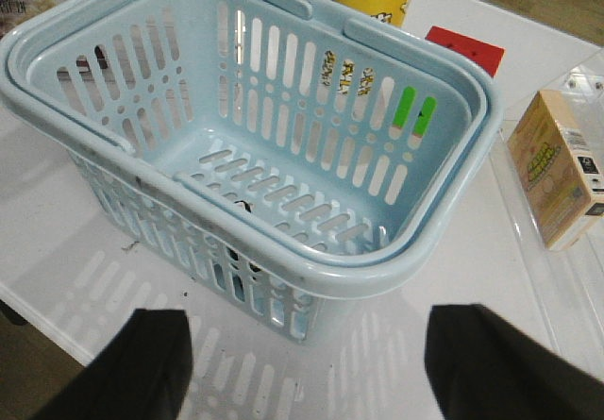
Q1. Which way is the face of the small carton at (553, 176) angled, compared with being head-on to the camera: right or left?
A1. Left.

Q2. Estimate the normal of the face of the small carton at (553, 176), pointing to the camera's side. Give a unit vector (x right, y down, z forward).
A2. [-0.99, -0.05, -0.09]

